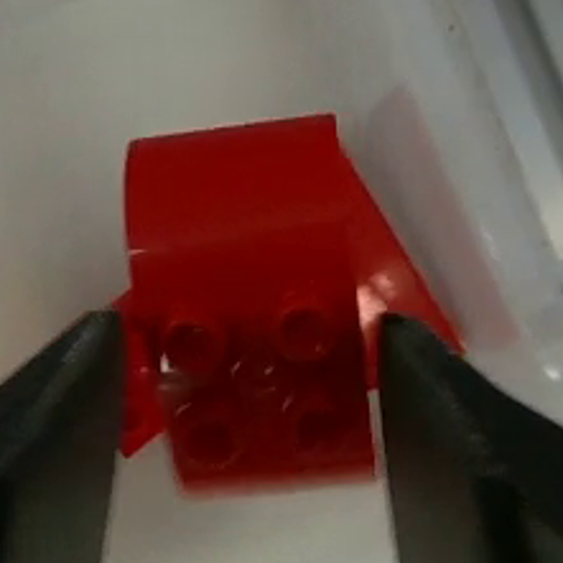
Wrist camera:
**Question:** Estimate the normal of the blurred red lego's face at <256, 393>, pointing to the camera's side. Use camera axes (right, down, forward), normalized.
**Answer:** [0.02, 0.22, -0.98]

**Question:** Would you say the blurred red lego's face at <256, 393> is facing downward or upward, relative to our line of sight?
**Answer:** Downward

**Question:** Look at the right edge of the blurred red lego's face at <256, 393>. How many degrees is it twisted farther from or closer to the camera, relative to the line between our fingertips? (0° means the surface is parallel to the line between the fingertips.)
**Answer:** 0 degrees

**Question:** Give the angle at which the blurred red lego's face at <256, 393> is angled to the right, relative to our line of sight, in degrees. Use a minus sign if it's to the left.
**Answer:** 0

